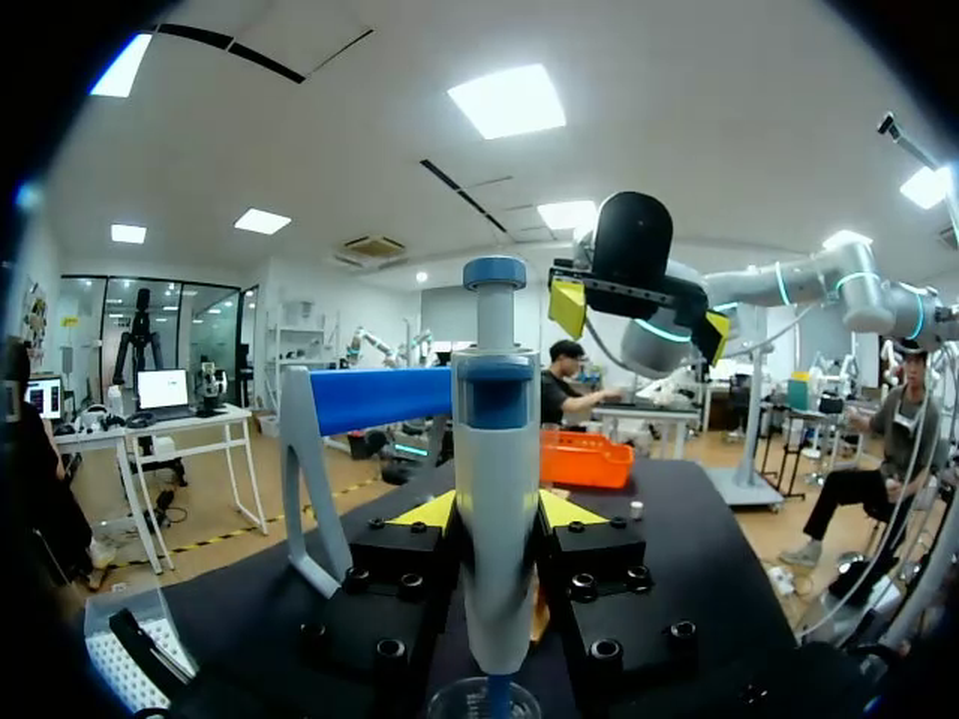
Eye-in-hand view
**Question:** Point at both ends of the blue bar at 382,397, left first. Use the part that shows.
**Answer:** 312,402 and 452,391

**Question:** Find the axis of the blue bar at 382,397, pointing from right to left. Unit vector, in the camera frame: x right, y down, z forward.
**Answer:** [-0.53, -0.03, -0.85]

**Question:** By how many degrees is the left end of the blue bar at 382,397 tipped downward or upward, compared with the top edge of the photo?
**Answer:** 5 degrees down

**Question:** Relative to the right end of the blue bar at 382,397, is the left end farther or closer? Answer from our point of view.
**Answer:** closer

